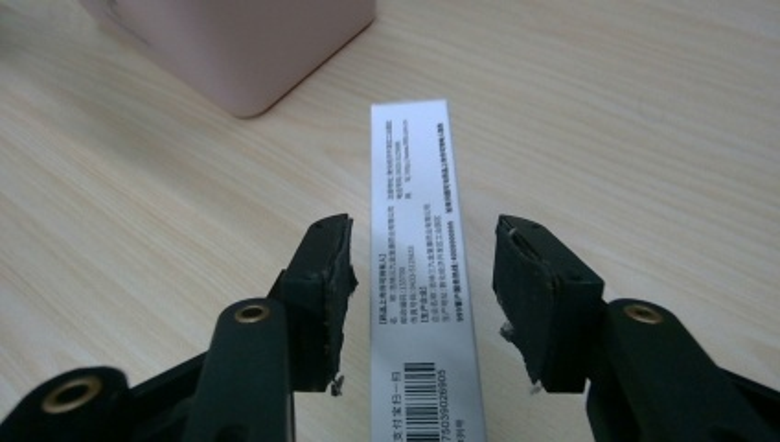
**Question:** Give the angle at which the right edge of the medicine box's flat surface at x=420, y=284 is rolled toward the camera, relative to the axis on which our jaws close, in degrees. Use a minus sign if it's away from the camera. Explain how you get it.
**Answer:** Normal (right, down, forward): [-0.07, -0.47, -0.88]
Line between the fingertips: [1.00, 0.01, 0.01]
Result: 4

